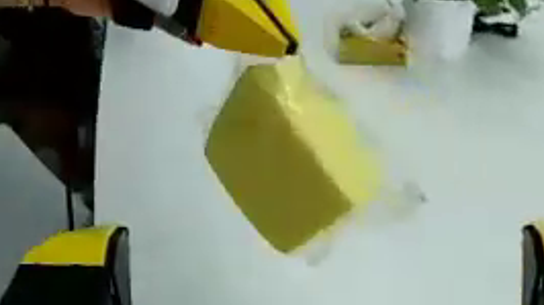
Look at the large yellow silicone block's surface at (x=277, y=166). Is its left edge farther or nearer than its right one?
Farther

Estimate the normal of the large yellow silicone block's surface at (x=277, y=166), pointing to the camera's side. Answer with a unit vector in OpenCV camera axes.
x=-0.67, y=0.26, z=-0.69

